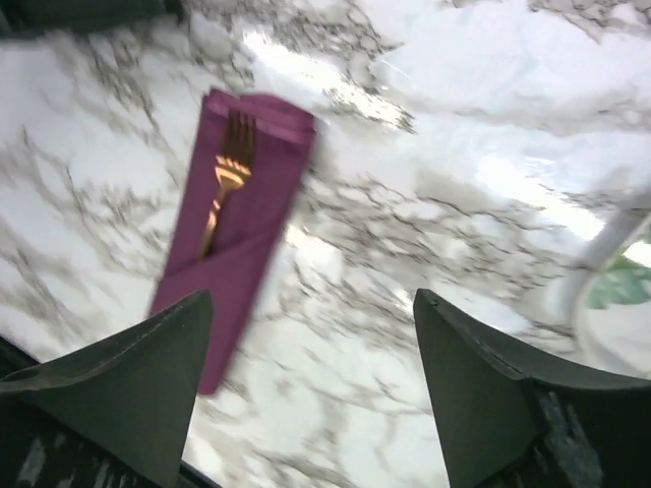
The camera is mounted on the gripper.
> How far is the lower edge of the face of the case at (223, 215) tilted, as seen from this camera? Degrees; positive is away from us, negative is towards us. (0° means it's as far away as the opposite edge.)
6
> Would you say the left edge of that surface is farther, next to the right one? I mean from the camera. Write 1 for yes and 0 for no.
1
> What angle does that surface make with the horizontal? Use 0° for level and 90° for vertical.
4 degrees.
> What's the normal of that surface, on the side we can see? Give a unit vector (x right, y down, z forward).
[-0.25, 0.15, -0.96]
